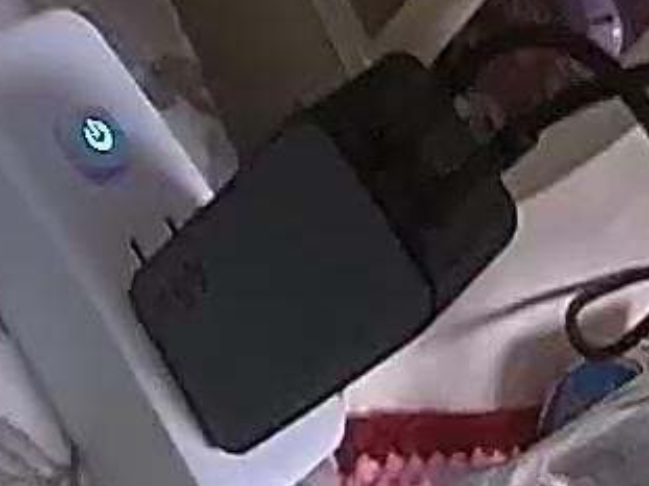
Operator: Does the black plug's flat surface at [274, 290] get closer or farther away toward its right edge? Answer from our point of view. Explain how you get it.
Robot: Normal (right, down, forward): [-0.51, 0.38, -0.77]
Result: Closer.
